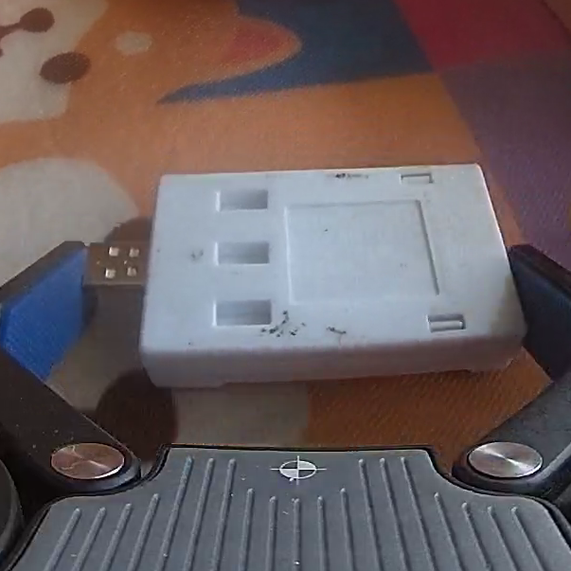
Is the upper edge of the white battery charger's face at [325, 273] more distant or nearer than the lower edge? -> more distant
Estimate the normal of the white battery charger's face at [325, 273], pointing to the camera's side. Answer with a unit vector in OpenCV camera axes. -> [-0.03, -0.55, -0.83]
